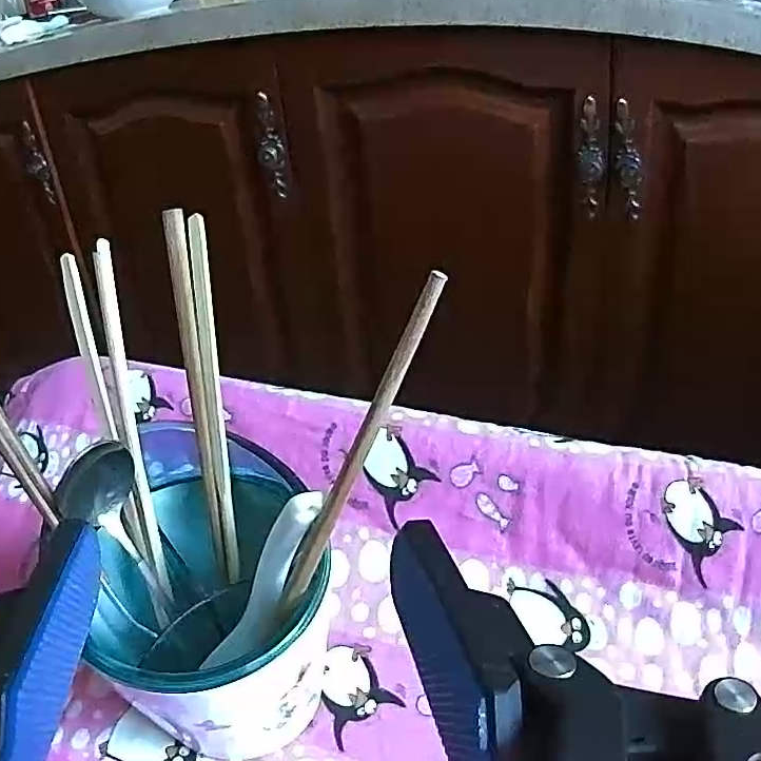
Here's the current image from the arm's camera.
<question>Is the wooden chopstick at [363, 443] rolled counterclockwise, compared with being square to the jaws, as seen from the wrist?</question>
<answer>nope</answer>
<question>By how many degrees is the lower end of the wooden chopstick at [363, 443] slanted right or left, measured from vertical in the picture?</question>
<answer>left by 25 degrees</answer>
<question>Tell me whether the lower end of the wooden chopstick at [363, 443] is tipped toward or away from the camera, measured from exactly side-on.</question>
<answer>away from the camera</answer>
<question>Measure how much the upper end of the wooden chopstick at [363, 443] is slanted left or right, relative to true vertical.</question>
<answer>right by 28 degrees</answer>
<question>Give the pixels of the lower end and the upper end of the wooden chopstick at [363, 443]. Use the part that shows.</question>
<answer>[279, 611] and [439, 271]</answer>
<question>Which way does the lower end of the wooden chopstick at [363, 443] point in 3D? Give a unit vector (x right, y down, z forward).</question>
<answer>[-0.39, 0.87, 0.31]</answer>
